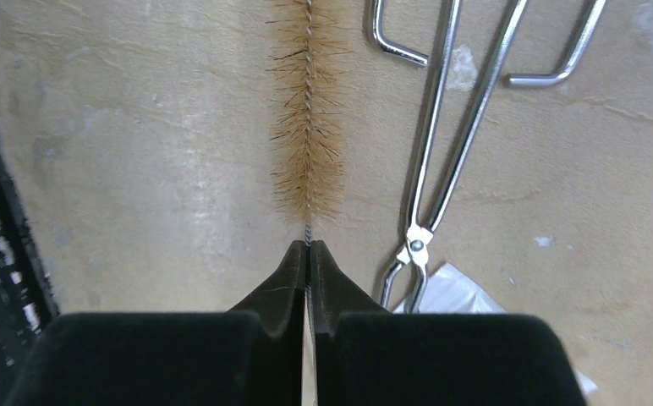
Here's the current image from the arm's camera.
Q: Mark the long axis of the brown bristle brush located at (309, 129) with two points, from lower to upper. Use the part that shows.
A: (309, 244) and (308, 0)
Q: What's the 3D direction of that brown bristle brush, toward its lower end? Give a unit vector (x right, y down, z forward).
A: (-0.01, 0.93, 0.36)
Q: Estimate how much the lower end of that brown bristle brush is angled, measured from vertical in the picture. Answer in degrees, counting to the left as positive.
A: 0
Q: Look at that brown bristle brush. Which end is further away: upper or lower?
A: lower
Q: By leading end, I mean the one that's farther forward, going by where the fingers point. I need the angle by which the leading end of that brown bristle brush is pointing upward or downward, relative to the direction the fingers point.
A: 61° up
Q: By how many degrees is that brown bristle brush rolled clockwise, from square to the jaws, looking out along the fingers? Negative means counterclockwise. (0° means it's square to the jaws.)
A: 0
